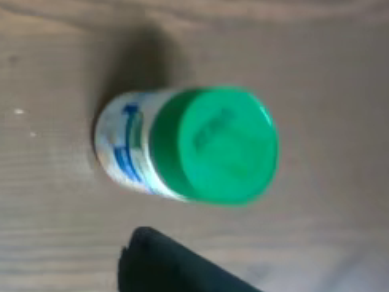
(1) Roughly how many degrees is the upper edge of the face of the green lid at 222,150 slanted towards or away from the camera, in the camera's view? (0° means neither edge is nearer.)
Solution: Towards by 1 degree.
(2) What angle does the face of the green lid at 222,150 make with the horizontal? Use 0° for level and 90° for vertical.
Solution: 2 degrees.
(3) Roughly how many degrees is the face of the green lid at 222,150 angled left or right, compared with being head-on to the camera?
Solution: Right by 41 degrees.
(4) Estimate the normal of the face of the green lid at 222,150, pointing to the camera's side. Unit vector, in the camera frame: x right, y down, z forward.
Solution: (0.63, 0.01, -0.77)
